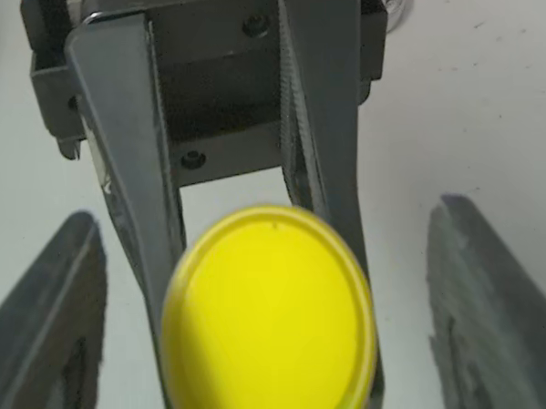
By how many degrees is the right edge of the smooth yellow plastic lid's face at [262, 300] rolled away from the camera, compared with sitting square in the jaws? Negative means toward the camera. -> 0
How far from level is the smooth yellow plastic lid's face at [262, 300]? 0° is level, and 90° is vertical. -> 28 degrees
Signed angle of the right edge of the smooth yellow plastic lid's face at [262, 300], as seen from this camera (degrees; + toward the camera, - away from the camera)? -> -3
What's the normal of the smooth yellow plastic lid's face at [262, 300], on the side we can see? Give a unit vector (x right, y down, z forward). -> x=0.06, y=-0.15, z=-0.99
